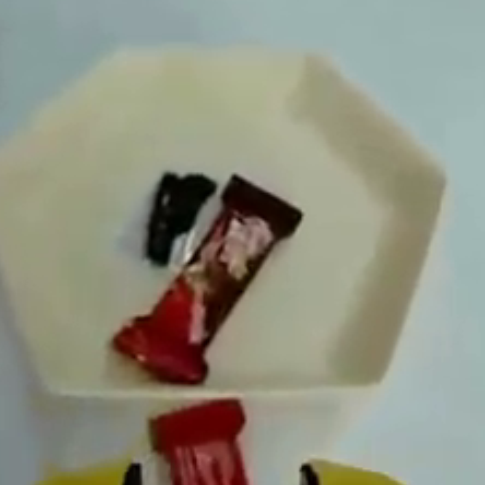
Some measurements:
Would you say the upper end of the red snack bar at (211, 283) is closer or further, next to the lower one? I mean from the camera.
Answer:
Further
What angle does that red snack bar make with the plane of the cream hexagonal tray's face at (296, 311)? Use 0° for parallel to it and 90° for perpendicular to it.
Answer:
2°
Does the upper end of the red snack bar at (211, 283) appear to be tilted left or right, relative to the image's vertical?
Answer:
Right
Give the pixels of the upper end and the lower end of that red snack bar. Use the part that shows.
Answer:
(270, 191) and (151, 375)
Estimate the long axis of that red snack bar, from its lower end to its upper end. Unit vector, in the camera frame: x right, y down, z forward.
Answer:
(0.47, -0.73, 0.50)
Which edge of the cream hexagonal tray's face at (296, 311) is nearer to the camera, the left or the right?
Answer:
Left
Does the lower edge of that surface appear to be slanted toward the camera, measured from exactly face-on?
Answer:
Yes
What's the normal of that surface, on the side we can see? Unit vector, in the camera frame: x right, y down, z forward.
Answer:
(0.08, -0.56, -0.83)
